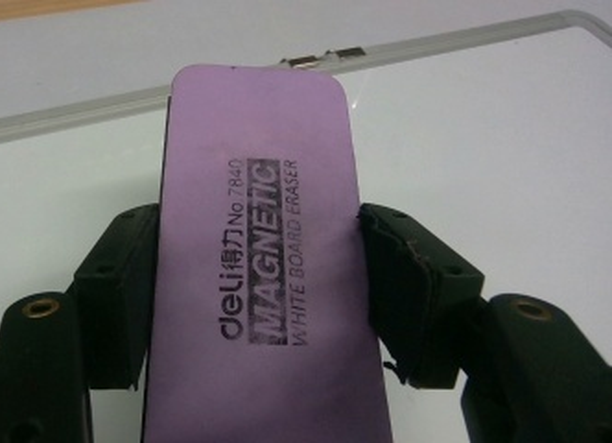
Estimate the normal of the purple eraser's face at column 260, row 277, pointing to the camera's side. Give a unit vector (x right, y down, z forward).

[0.27, -0.36, -0.89]

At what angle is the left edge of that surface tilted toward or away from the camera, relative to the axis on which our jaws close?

5° toward.

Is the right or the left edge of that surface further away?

Right.

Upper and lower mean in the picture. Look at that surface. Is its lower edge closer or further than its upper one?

Closer.

